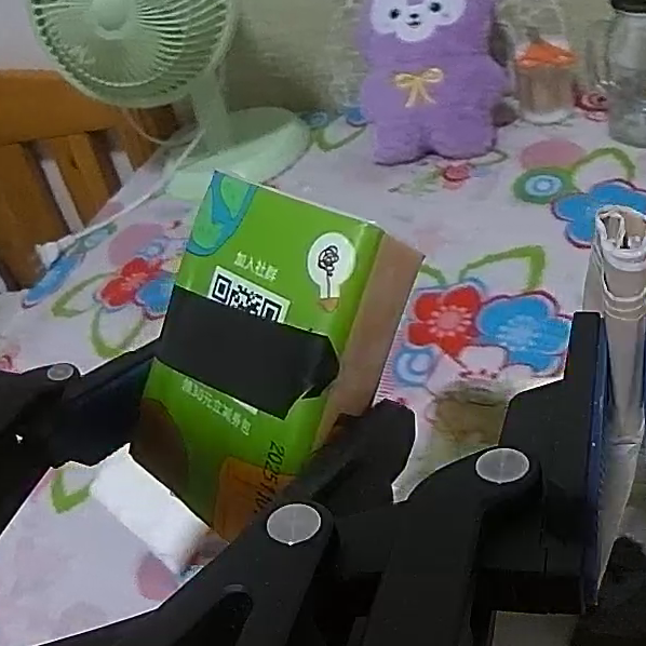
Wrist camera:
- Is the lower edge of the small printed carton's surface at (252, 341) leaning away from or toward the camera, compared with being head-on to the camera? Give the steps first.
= Normal (right, down, forward): [-0.59, -0.12, -0.80]
Result: Toward the camera
